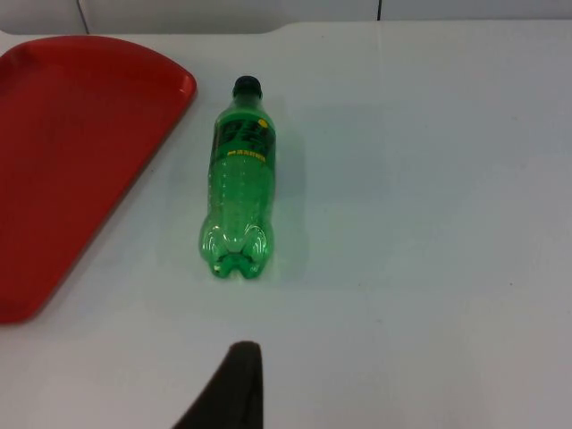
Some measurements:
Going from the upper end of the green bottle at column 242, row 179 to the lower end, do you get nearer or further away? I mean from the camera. nearer
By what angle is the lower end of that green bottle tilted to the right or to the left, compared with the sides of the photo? to the left by 4°
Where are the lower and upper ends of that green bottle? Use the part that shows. column 235, row 278 and column 248, row 76
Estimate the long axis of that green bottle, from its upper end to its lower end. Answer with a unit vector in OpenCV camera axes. [-0.01, 0.82, -0.58]
